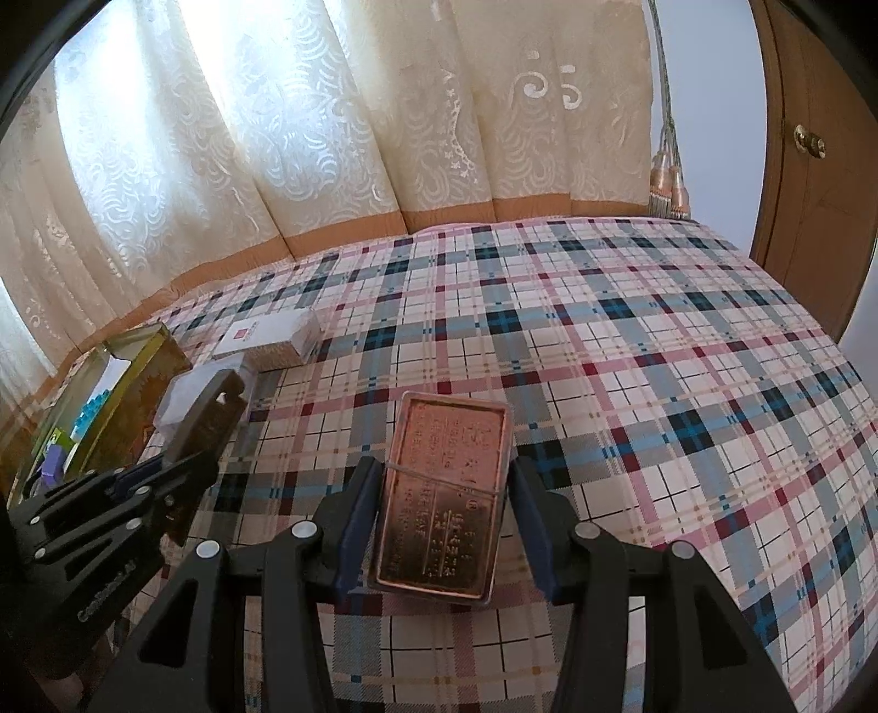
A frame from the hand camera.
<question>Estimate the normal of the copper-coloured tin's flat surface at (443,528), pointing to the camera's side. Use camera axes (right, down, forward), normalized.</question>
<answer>x=0.01, y=-0.49, z=-0.87</answer>
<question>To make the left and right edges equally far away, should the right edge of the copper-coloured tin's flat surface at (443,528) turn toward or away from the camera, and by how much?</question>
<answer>Turn it toward the camera by 1 degree.</answer>
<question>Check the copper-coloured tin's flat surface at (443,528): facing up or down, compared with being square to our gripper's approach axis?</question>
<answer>Up.</answer>
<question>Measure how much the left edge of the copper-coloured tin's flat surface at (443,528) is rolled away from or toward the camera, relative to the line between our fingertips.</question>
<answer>Toward by 1 degree.</answer>
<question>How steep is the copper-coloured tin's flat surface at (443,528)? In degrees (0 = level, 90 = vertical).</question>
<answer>21 degrees.</answer>
